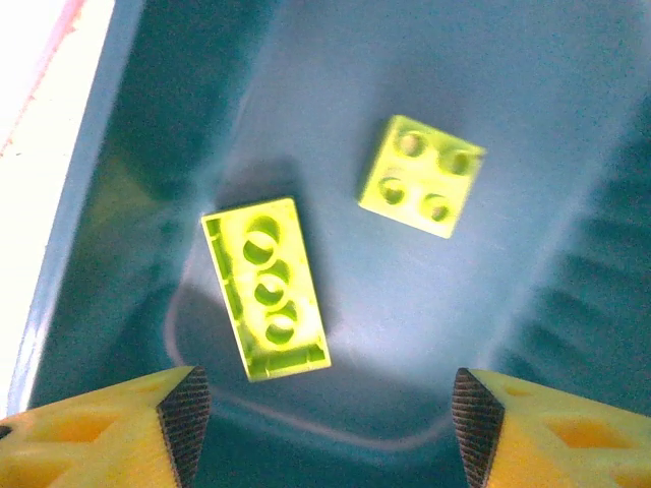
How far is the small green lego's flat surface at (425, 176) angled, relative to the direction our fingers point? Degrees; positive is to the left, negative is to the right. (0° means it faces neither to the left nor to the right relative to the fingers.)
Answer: -5
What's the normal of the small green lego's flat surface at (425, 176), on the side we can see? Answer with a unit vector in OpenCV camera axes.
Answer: [0.06, 0.21, -0.98]
